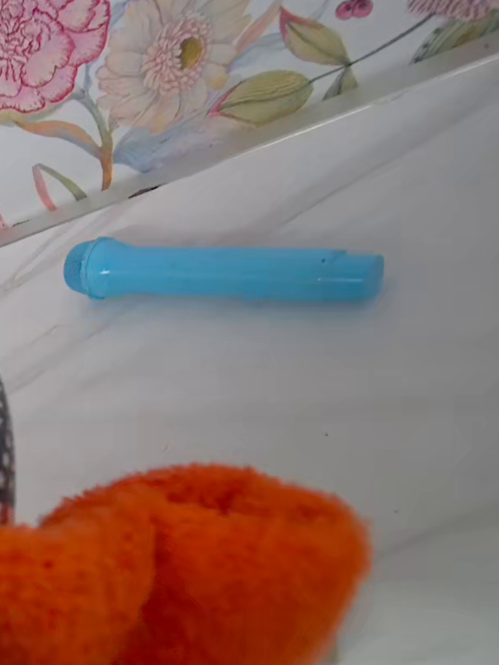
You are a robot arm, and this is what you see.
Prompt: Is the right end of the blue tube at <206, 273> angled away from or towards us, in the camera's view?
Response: towards us

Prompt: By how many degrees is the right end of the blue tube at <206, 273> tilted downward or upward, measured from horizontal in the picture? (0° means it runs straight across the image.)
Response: 2° downward

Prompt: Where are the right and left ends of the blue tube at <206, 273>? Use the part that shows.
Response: <383, 278> and <64, 268>

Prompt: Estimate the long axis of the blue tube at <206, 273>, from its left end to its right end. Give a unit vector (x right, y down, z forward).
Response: x=0.91, y=0.16, z=-0.38

